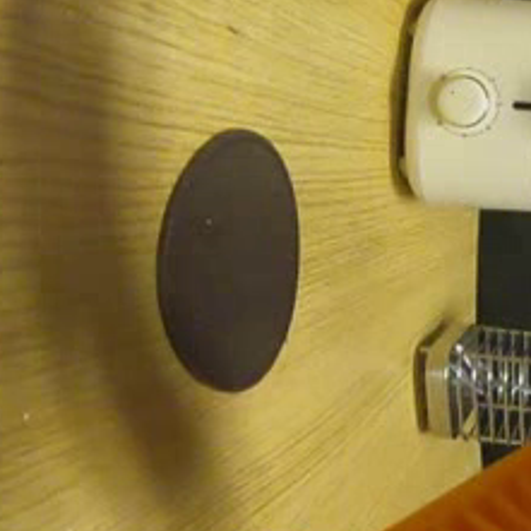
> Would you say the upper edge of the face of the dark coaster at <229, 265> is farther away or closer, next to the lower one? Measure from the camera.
Closer
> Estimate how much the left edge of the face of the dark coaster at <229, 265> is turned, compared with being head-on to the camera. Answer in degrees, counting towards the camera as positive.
56
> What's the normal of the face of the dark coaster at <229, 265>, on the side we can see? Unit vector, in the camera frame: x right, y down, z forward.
(0.85, 0.11, -0.52)
